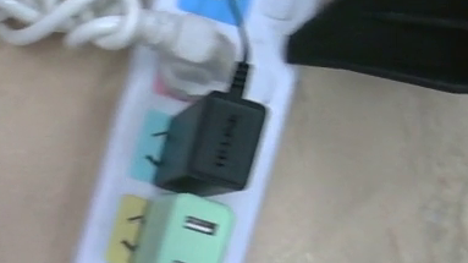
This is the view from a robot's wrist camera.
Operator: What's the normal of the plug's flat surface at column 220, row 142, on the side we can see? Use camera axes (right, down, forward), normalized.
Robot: [0.39, -0.17, -0.91]
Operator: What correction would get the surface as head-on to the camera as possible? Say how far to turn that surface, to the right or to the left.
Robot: turn it left by 22 degrees
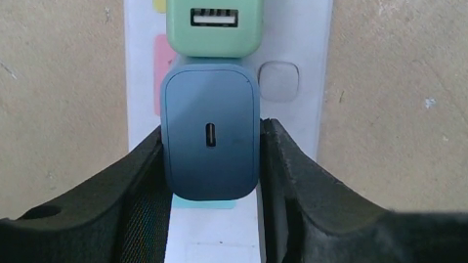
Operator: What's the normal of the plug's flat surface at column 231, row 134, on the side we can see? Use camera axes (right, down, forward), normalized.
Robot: [0.00, 0.38, -0.92]
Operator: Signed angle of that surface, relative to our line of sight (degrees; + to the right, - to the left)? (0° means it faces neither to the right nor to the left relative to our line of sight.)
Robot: 0
